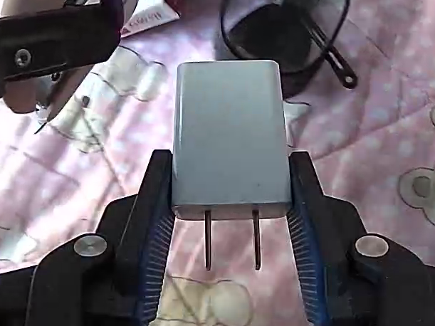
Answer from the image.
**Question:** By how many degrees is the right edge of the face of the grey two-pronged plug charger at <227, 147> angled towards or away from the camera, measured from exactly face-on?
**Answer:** 3° towards the camera

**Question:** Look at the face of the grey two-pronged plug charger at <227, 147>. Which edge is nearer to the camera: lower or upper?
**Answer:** The lower edge

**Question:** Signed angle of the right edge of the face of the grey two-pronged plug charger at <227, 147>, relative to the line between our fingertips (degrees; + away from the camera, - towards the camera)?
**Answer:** -3

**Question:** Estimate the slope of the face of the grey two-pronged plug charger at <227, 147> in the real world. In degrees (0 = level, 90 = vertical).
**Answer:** 11°

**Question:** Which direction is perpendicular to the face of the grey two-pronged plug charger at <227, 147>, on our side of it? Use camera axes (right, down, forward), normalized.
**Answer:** x=-0.08, y=-0.29, z=-0.95

